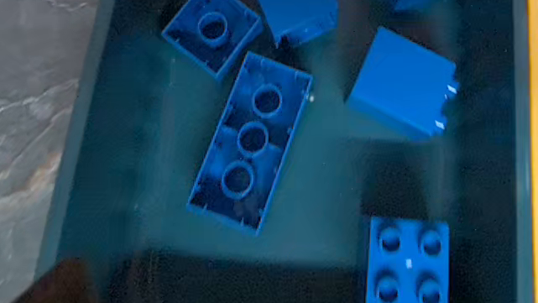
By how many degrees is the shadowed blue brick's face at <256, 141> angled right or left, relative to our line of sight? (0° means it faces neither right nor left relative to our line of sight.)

left by 12 deg

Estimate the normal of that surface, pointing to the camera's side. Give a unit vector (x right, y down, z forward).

x=-0.18, y=-0.08, z=-0.98

